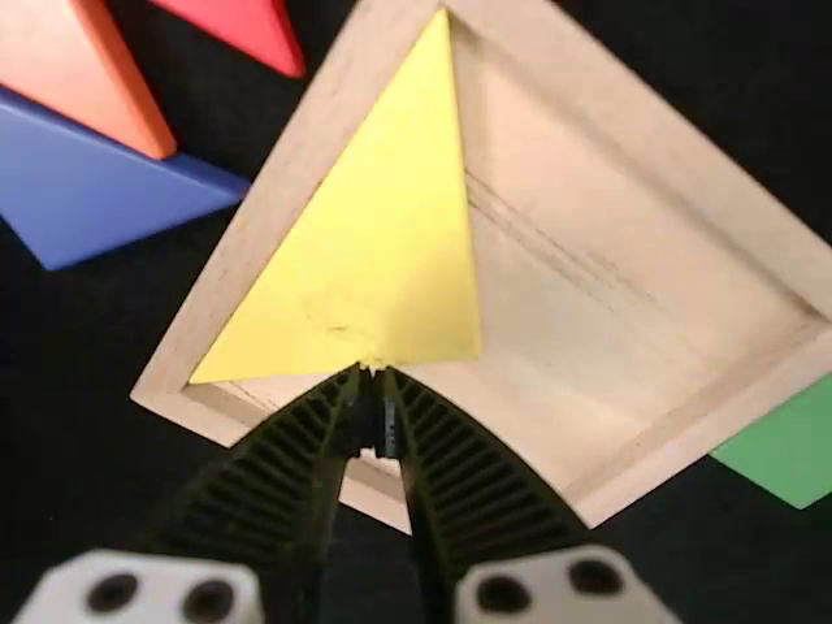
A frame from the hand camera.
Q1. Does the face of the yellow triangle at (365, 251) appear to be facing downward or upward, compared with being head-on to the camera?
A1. Downward.

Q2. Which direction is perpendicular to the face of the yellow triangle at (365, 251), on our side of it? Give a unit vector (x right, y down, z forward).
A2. (0.00, 0.56, -0.83)

